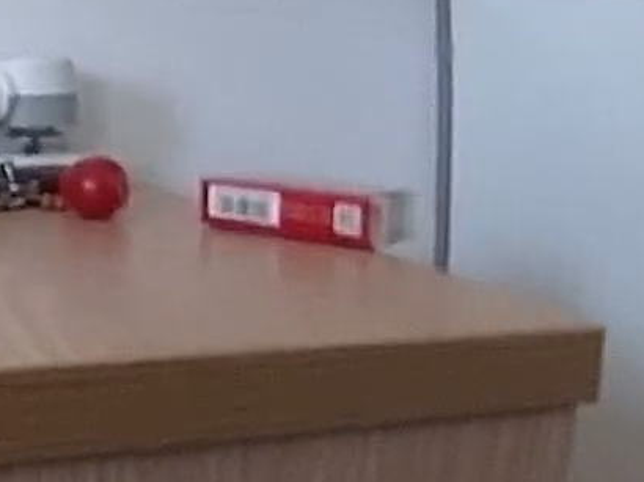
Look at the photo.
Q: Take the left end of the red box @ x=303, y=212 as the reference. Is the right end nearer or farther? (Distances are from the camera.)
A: Nearer.
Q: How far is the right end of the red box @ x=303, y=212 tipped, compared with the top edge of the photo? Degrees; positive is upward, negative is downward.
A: -7
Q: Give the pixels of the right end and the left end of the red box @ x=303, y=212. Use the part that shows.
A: x=407, y=226 and x=199, y=199
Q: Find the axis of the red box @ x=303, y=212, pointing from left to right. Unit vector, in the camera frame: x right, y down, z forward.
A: [0.92, 0.11, -0.38]
